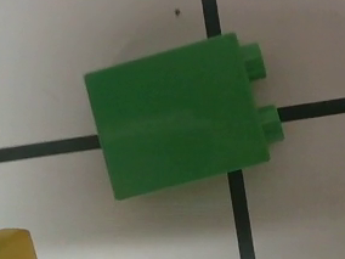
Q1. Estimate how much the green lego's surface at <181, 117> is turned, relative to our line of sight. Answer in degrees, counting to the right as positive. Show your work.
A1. Normal (right, down, forward): (-0.16, 0.08, -0.98)
Result: -8

